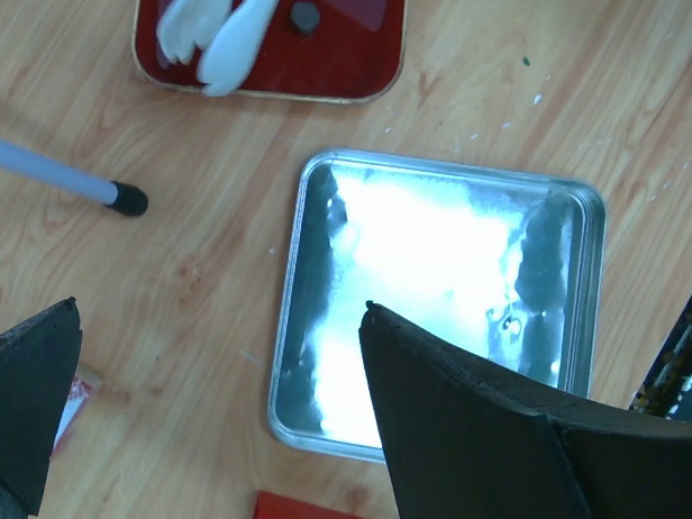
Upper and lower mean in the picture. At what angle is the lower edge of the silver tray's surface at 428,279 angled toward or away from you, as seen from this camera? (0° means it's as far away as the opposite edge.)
0°
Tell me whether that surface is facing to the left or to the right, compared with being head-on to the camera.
to the right
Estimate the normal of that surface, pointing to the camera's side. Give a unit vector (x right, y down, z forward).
(0.18, -0.04, -0.98)
